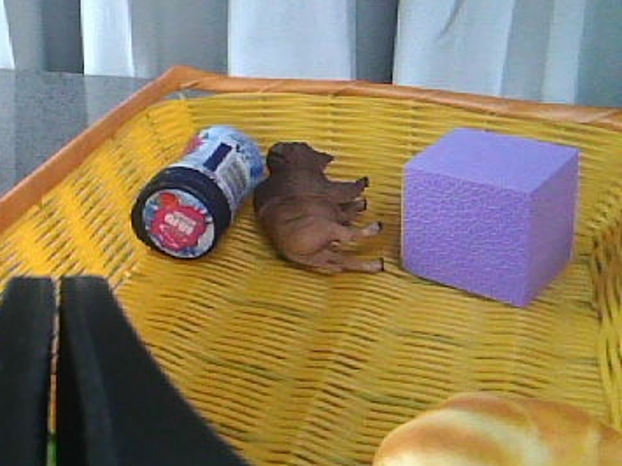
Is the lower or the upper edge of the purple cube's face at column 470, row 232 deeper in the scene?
the lower edge
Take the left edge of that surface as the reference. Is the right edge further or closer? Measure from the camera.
closer
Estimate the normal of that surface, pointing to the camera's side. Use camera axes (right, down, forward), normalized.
[-0.51, 0.40, -0.76]
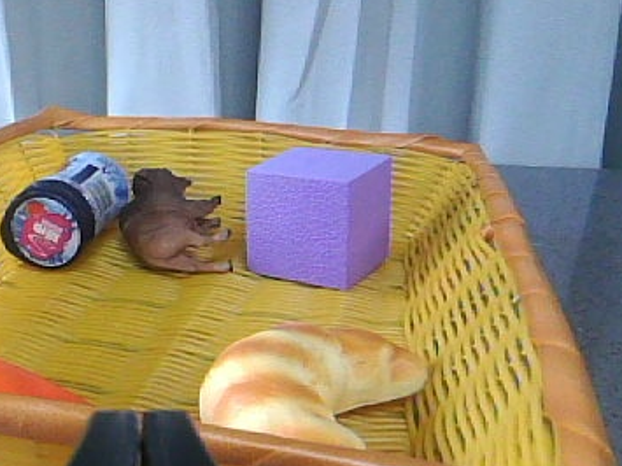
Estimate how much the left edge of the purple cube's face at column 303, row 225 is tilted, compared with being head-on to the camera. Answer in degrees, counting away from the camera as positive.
26
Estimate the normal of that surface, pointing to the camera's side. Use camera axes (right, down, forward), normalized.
[-0.41, 0.30, -0.86]
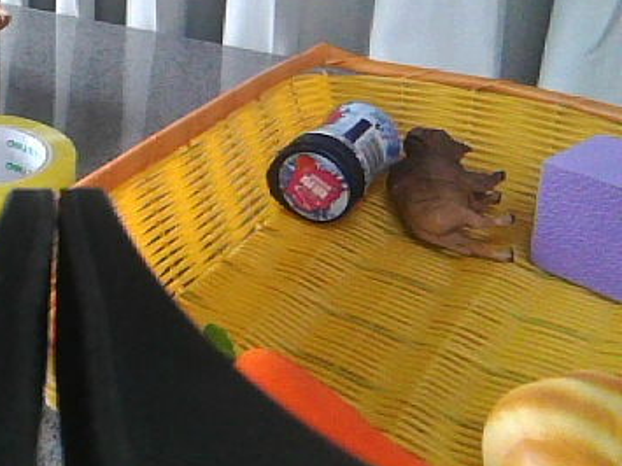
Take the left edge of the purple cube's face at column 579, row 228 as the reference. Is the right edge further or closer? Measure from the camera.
closer
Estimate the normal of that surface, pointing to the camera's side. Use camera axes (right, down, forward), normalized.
[-0.65, 0.31, -0.69]
